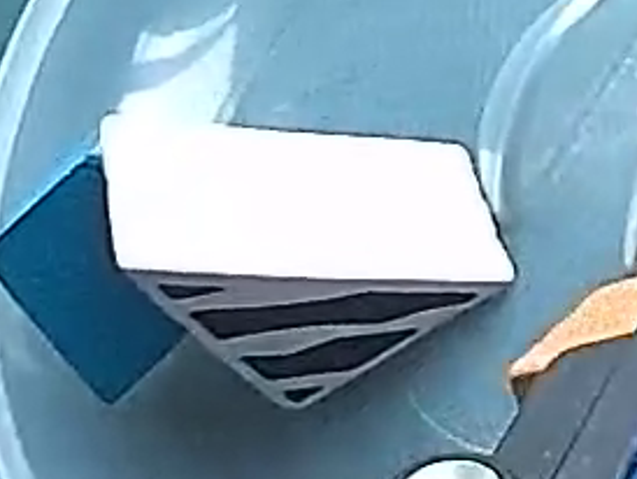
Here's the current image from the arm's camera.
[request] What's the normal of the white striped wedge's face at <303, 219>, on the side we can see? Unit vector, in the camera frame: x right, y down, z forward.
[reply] x=0.24, y=-0.67, z=-0.70
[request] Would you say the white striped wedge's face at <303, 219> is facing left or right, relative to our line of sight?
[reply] right
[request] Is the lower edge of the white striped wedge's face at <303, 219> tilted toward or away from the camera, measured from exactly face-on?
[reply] toward
